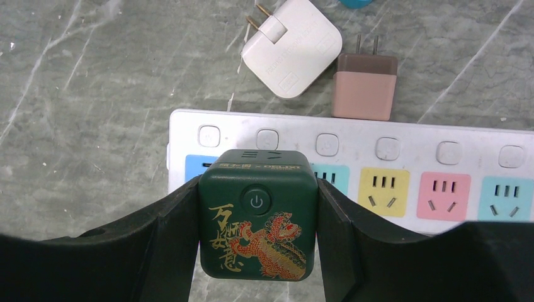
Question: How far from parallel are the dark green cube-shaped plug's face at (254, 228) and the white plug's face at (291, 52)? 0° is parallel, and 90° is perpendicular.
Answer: 2°

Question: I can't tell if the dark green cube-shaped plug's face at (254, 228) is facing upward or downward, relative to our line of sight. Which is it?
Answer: Downward

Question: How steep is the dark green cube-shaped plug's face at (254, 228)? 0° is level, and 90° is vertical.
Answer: 2°

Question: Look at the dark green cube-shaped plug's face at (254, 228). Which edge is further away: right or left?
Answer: The left edge

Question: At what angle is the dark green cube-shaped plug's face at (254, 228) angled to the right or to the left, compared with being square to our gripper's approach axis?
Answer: To the left by 5°

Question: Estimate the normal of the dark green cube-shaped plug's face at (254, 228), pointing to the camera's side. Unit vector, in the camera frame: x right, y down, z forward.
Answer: x=-0.09, y=0.14, z=-0.99

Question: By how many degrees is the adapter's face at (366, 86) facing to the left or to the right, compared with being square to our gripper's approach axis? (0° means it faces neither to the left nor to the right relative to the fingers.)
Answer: To the left by 5°

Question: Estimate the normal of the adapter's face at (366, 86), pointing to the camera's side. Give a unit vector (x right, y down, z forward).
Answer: x=-0.08, y=0.14, z=-0.99

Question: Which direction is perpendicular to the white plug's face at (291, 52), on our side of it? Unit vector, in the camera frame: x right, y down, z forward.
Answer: x=-0.09, y=0.10, z=-0.99

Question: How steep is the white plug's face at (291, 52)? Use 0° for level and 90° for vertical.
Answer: 1°

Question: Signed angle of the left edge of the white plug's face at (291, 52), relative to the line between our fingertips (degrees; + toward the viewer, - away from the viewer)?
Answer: -4

